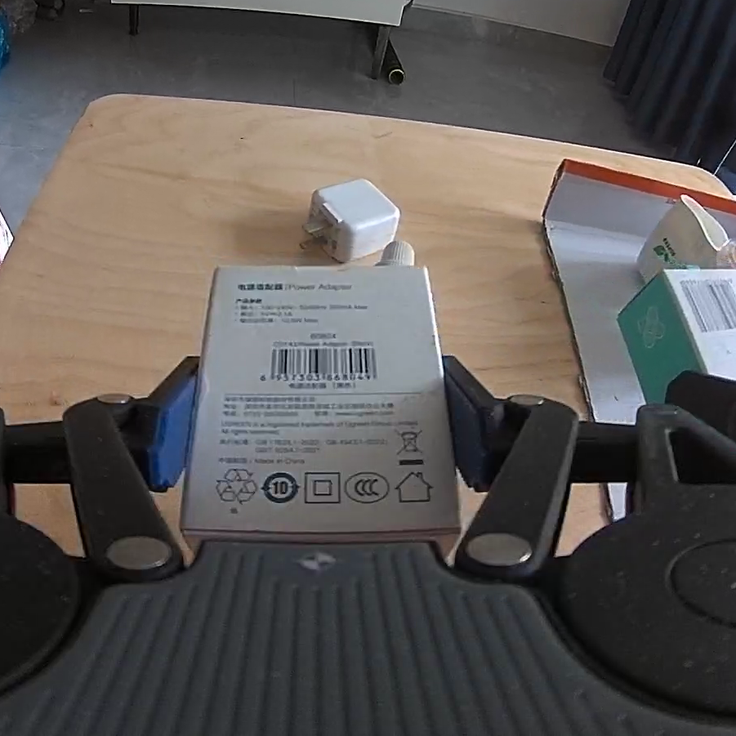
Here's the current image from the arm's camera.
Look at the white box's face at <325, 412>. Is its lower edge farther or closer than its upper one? closer
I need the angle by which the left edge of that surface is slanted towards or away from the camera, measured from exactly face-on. 0 deg
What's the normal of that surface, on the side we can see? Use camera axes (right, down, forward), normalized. x=0.06, y=-0.54, z=-0.84
